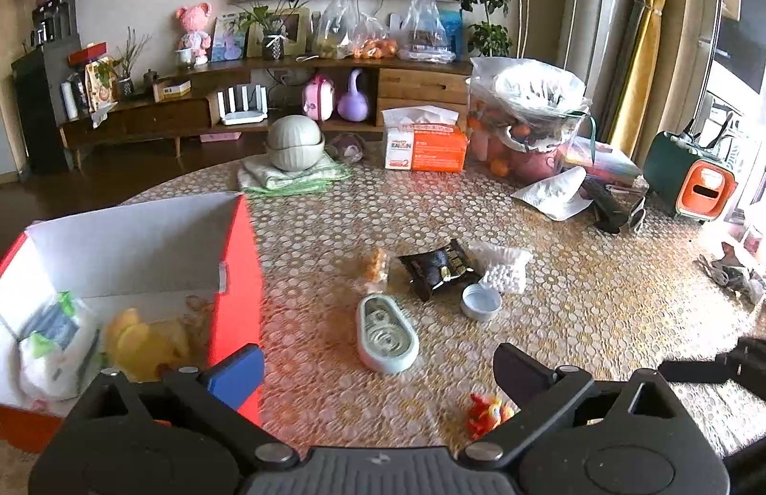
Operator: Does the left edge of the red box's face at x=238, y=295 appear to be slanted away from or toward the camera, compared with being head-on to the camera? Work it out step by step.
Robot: Normal (right, down, forward): (0.98, -0.09, 0.17)
Result: Toward.
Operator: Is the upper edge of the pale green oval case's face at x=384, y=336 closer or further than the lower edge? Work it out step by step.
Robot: Normal (right, down, forward): (0.04, -0.81, -0.59)
Result: Further.
